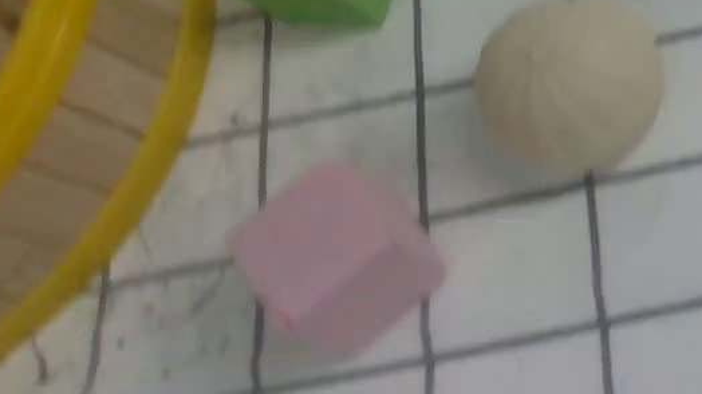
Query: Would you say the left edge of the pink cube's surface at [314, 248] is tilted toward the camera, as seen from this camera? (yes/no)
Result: No
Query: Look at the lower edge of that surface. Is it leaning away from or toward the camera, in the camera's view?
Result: Toward
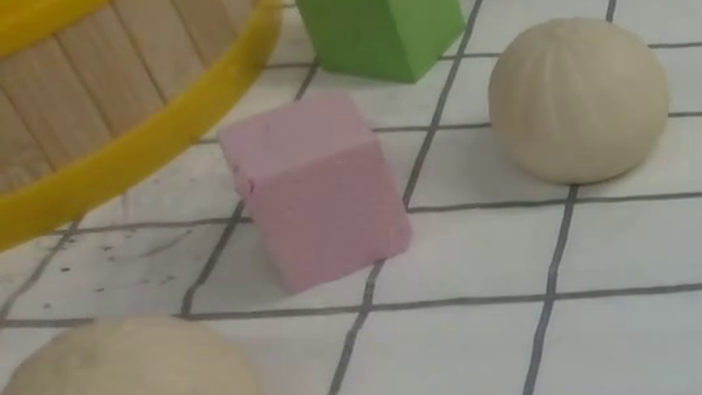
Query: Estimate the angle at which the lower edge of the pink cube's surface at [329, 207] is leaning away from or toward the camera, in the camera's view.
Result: 31 deg away
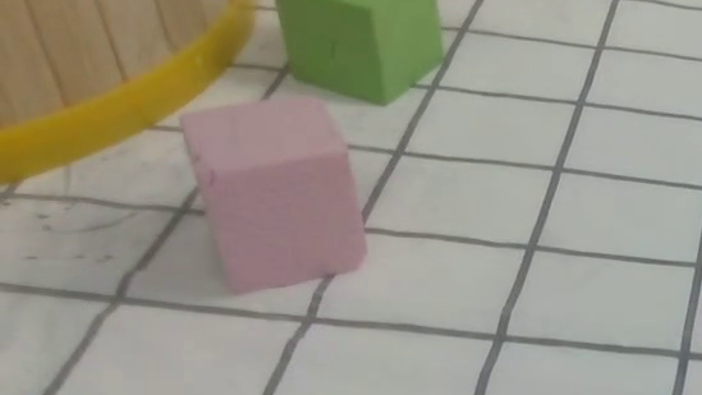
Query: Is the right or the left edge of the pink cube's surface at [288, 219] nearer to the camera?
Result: Left
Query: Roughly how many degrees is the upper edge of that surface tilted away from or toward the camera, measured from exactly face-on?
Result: 32 deg toward
